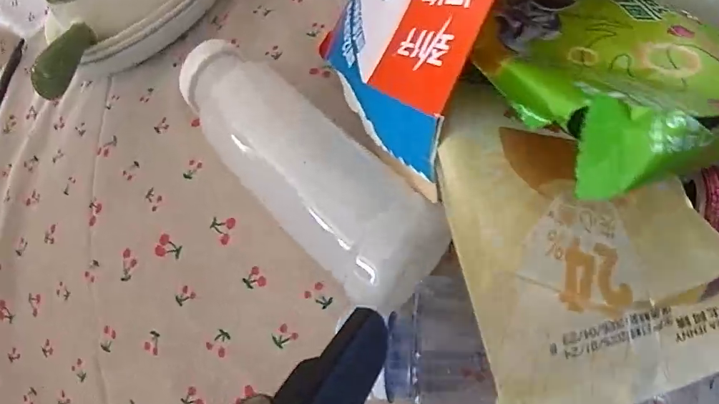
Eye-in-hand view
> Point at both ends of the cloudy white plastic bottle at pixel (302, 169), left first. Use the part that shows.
(193, 49) and (424, 280)
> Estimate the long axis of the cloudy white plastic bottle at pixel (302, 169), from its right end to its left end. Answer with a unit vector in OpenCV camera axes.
[-0.69, -0.59, 0.42]
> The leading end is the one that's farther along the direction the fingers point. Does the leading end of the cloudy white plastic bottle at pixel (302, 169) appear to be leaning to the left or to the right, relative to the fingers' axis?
left
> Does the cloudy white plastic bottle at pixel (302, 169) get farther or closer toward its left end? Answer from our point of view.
farther
